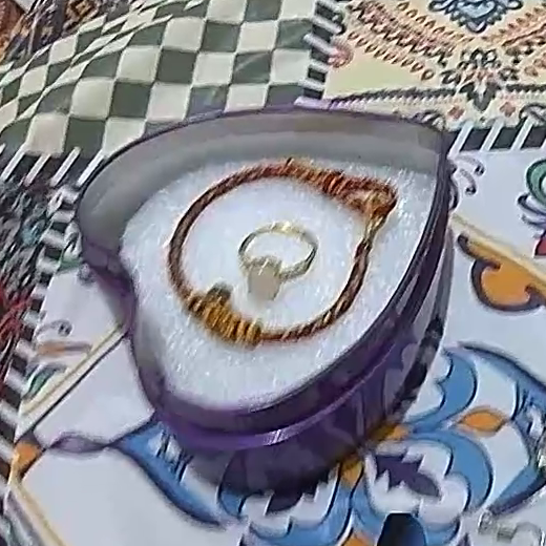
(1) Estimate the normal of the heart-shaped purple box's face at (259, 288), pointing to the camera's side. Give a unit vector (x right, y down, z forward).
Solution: x=-0.17, y=-0.68, z=-0.71
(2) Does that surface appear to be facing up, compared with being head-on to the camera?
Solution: Yep.
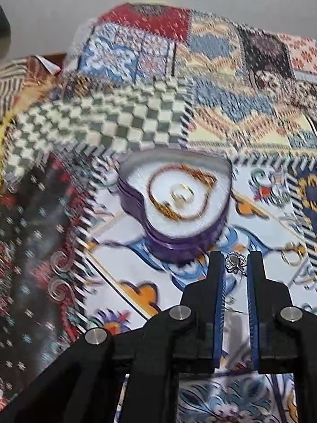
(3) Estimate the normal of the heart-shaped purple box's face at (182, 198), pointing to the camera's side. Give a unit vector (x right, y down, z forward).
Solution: x=-0.01, y=-0.64, z=-0.77
